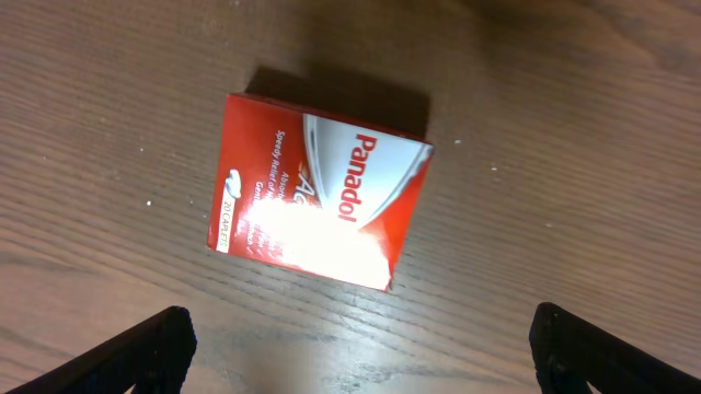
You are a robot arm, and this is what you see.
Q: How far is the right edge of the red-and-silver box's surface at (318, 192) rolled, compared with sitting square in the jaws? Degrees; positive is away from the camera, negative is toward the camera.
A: -2
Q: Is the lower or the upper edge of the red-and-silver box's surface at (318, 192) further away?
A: the lower edge
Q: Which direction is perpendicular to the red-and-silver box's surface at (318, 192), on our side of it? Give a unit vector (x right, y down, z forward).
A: [-0.05, 0.27, -0.96]
